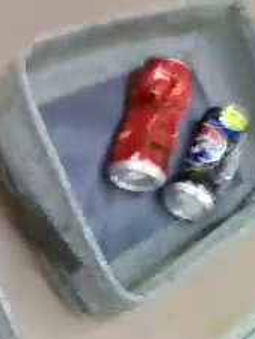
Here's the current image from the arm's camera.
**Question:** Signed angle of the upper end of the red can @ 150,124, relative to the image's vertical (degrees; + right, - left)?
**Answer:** 17

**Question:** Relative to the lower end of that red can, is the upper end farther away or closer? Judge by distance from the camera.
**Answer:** farther away

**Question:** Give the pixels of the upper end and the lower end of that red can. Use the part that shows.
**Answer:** 171,58 and 131,191

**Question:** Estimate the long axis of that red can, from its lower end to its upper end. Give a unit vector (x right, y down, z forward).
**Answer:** x=0.22, y=-0.86, z=0.45

